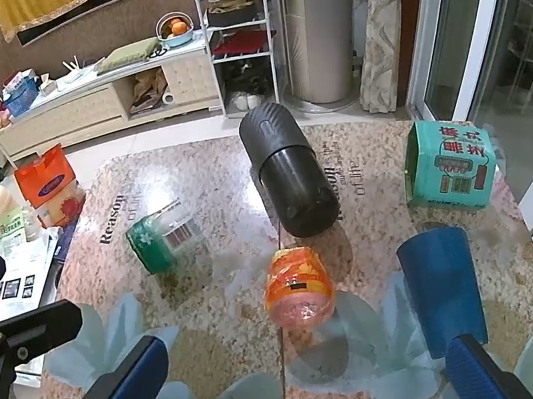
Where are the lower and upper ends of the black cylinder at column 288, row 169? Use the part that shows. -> column 319, row 233 and column 258, row 106
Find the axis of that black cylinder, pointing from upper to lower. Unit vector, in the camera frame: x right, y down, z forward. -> [0.33, 0.79, -0.52]
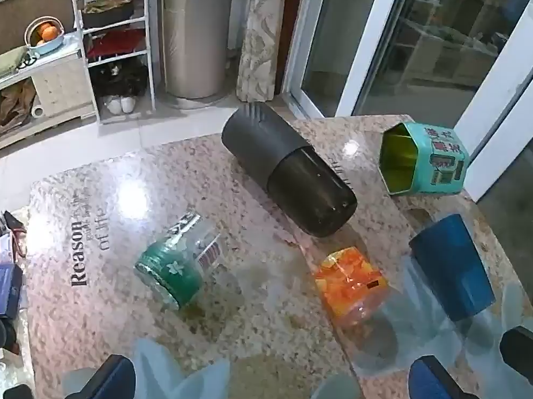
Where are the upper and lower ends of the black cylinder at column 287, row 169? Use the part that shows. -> column 234, row 112 and column 339, row 229
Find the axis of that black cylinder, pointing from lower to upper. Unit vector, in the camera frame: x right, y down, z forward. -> [-0.61, -0.73, 0.30]
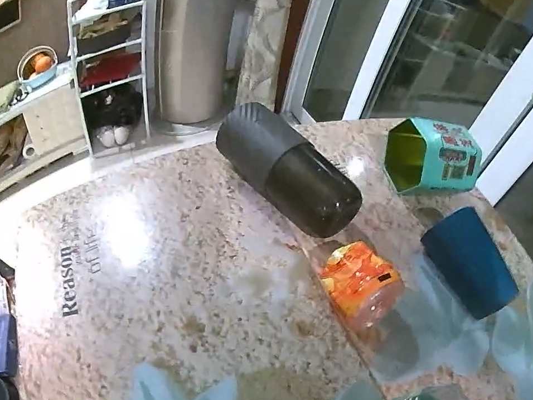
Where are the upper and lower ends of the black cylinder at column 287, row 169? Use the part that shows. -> column 232, row 110 and column 341, row 230
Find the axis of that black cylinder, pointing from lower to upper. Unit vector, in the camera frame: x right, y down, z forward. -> [-0.60, -0.71, 0.37]
